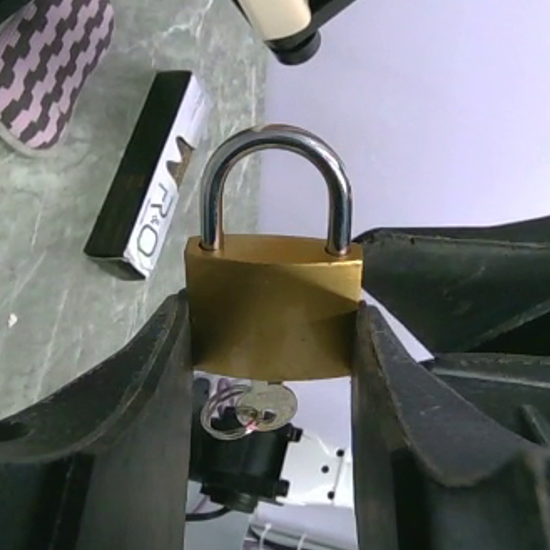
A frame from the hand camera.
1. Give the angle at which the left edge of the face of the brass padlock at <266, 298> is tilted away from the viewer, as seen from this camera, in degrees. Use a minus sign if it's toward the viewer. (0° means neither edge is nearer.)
3
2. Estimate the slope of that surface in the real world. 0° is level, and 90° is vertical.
70°
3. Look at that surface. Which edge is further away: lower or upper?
lower
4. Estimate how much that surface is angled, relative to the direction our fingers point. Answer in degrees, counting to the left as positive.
-1
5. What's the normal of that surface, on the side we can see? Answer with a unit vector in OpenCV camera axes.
[-0.04, 0.47, -0.88]
